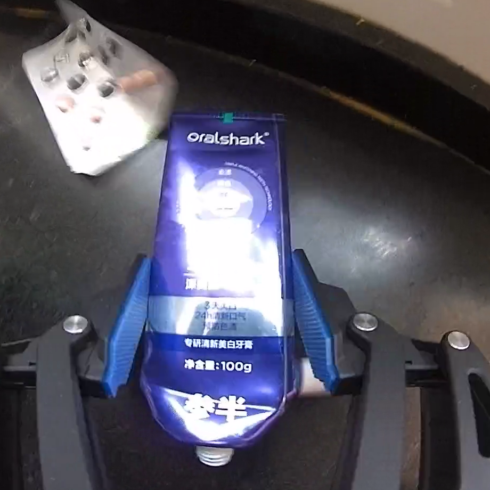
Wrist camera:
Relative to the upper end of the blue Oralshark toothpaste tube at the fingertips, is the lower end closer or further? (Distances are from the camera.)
closer
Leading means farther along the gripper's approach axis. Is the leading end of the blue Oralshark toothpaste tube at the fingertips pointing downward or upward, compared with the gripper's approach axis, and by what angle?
46° upward
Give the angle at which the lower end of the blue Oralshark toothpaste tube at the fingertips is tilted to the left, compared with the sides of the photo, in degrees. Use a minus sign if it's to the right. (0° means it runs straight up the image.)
0
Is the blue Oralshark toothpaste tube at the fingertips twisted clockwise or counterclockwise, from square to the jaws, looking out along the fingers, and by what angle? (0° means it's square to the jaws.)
0°
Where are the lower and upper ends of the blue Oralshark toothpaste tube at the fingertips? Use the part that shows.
219,447 and 220,113
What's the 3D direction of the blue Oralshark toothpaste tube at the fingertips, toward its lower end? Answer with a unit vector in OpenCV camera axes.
x=0.03, y=0.95, z=-0.31
